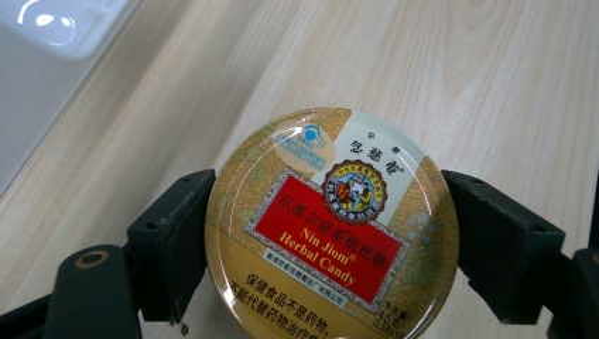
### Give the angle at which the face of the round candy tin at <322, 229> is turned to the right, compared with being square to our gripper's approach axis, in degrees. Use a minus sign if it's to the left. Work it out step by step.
Normal (right, down, forward): (0.01, -0.16, -0.99)
Fingers: (0.00, -0.30, 0.95)
Result: 1

